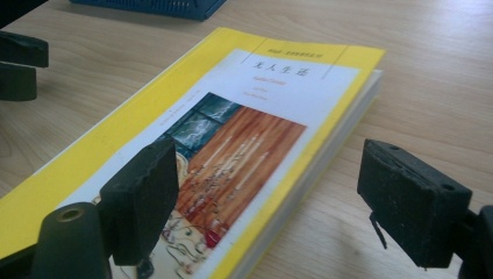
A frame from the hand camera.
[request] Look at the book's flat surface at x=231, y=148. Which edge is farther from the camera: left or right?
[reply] Left.
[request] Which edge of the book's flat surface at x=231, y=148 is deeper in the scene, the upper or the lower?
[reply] Upper.
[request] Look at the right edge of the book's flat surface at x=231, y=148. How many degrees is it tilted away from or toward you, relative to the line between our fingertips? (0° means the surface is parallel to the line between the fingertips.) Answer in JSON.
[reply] {"direction": "toward", "degrees": 15}
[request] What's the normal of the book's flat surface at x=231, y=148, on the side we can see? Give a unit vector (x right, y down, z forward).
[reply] x=-0.25, y=-0.60, z=-0.76
